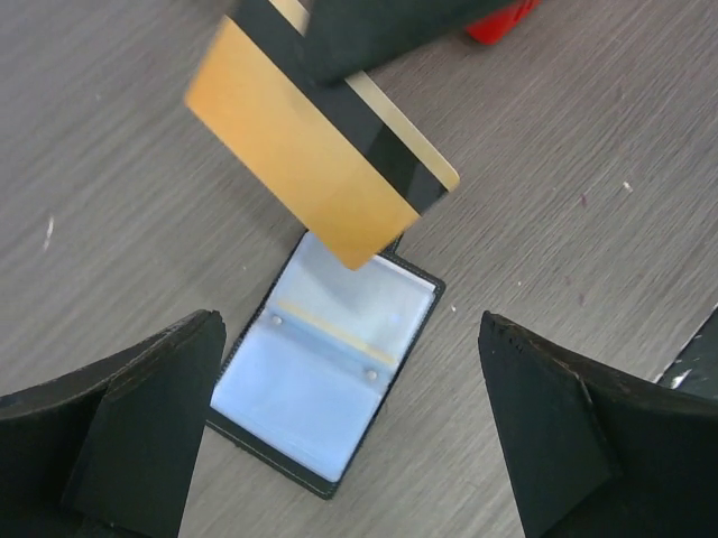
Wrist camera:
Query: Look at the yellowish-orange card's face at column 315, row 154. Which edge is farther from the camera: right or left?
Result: left
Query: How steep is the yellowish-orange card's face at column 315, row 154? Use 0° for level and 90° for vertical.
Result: 50 deg
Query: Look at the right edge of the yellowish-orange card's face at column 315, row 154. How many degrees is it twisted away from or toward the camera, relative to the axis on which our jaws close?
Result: toward by 23 deg
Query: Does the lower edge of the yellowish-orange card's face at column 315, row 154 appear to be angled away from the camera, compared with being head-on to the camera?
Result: yep
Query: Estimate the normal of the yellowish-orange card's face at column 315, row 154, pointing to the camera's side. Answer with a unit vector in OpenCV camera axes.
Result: (-0.39, 0.49, -0.78)
